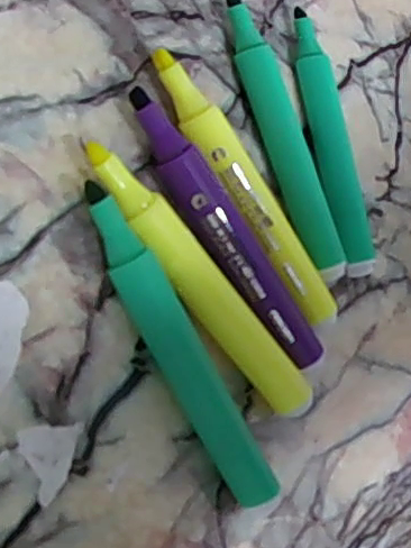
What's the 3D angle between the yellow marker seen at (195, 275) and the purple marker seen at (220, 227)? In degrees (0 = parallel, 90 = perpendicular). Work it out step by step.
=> Ends: lower (302, 412); upper (91, 140)
Axis, upper to lower (right, down, forward): (0.55, 0.72, 0.41)
Other ends: upper (130, 91); lower (313, 365)
Other axis, lower to upper: (-0.54, -0.77, -0.33)
Result: 6°
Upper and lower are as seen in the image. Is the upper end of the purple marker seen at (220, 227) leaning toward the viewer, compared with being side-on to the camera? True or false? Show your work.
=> Ends: upper (130, 91); lower (313, 365)
Axis, lower to upper (right, down, forward): (-0.54, -0.77, -0.33)
Result: true
